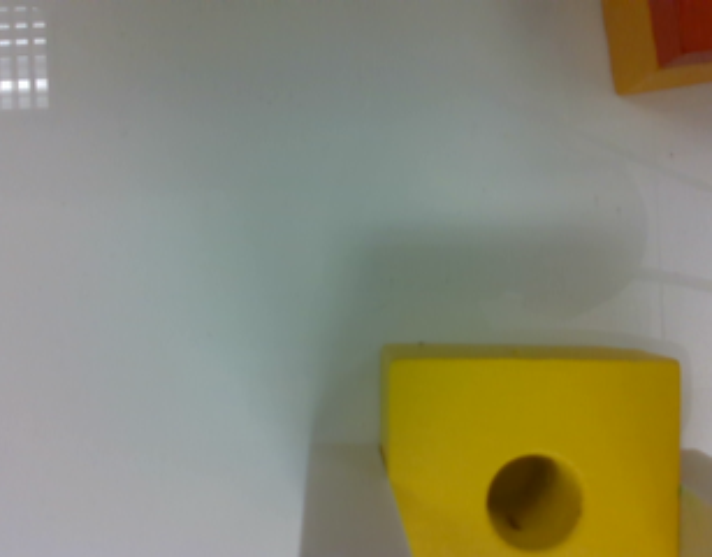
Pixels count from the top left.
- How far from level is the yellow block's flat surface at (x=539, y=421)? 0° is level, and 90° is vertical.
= 1°
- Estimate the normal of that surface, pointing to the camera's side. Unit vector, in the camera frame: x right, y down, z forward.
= x=0.02, y=0.03, z=-1.00
